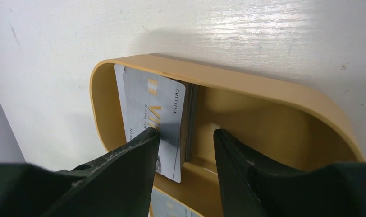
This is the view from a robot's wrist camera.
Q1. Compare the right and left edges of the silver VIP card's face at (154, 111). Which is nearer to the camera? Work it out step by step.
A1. Normal (right, down, forward): (-0.53, 0.34, -0.77)
Result: Right

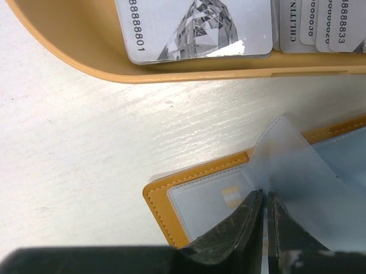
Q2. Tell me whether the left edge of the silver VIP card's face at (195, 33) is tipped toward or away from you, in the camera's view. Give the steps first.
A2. Normal (right, down, forward): (-0.32, 0.23, -0.92)
Result: Away

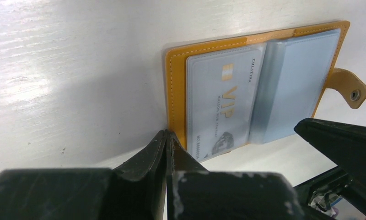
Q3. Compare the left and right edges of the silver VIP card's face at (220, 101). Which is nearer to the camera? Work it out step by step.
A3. Normal (right, down, forward): (0.40, 0.47, -0.79)
Result: Left

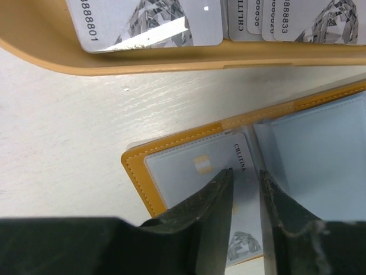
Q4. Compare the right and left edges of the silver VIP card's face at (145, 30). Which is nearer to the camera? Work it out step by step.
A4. Normal (right, down, forward): (-0.14, 0.38, -0.92)
Result: Right

